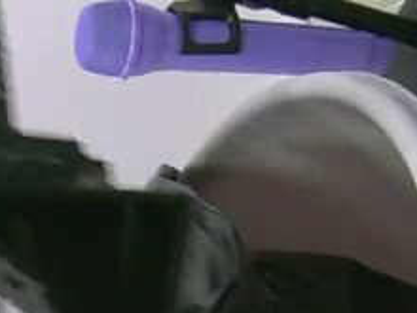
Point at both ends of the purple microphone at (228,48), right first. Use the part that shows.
(395,48) and (76,48)
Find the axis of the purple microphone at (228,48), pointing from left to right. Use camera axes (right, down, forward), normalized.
x=0.88, y=0.00, z=0.48
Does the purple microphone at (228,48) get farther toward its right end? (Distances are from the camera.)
Yes.
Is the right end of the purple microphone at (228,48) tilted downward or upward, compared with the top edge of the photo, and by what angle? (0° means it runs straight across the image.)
0°.
